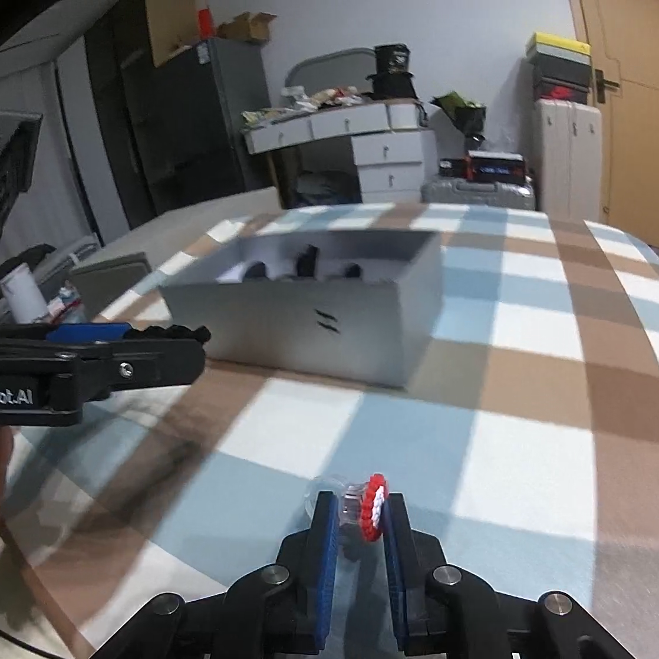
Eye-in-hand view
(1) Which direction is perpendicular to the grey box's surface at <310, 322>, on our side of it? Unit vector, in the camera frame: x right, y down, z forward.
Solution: [-0.42, 0.51, -0.75]
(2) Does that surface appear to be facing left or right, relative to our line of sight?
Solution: Left.
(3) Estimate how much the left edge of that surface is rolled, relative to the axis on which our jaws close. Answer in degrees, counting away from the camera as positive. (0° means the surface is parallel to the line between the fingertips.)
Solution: 21
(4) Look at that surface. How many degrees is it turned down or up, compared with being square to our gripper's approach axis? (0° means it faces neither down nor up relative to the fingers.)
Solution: 30° down.
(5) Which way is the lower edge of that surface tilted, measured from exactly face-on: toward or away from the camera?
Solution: Away from the camera.
